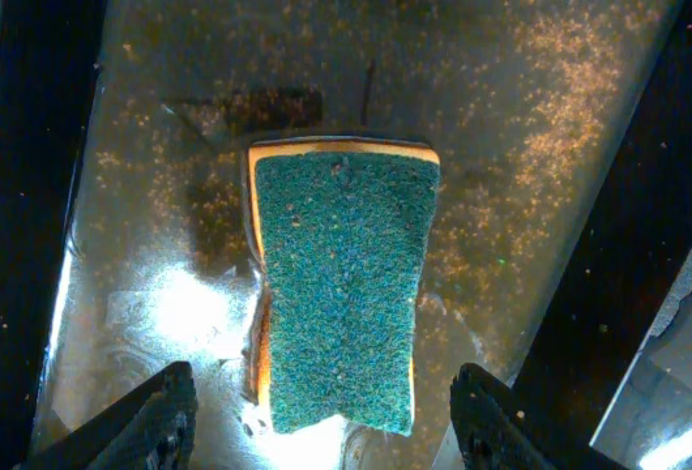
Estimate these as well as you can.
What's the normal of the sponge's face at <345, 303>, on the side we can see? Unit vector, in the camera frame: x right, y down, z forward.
x=0.11, y=0.25, z=-0.96
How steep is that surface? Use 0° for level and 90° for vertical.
4°.
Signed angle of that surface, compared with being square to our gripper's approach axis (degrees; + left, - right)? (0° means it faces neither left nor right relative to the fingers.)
-4
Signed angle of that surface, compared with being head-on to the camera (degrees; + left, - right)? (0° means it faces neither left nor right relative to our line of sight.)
-7
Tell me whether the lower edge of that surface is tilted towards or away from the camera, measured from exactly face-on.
Away.
